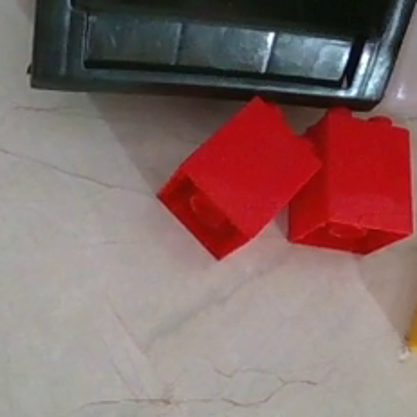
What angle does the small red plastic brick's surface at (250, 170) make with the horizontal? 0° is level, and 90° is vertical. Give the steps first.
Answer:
Normal (right, down, forward): (0.31, -0.26, -0.92)
Up: (0.30, -0.27, -0.92)
Result: 1°
